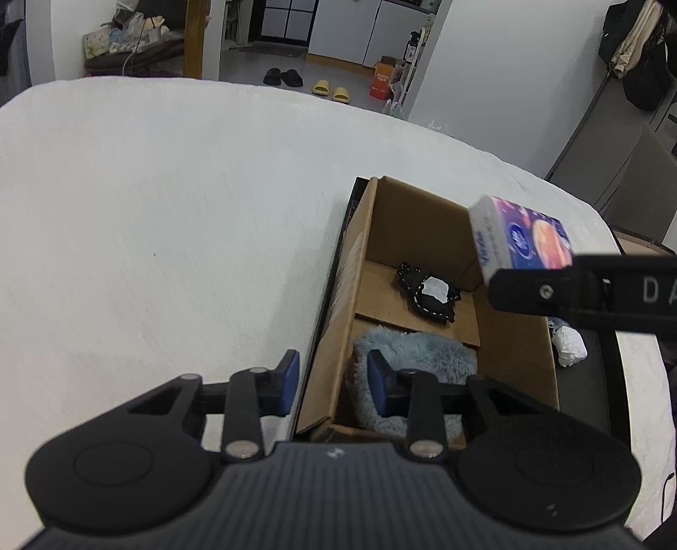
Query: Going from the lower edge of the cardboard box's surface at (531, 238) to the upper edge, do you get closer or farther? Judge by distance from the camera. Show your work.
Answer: Normal (right, down, forward): x=0.28, y=-0.40, z=-0.87
Result: farther
